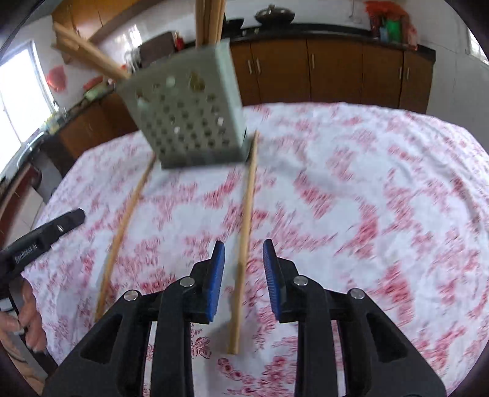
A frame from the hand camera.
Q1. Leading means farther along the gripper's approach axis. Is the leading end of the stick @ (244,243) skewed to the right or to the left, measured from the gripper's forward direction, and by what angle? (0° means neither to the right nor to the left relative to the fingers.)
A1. 7° to the right.

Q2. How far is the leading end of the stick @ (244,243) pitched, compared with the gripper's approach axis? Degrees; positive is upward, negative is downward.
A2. 37

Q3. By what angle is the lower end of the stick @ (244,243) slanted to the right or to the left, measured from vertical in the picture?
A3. 6° to the left.

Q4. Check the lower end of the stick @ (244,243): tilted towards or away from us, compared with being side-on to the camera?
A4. Towards us.

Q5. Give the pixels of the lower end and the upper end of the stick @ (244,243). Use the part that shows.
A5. (231,354) and (256,131)

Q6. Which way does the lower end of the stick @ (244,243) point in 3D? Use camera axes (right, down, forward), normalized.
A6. x=-0.10, y=0.78, z=-0.62

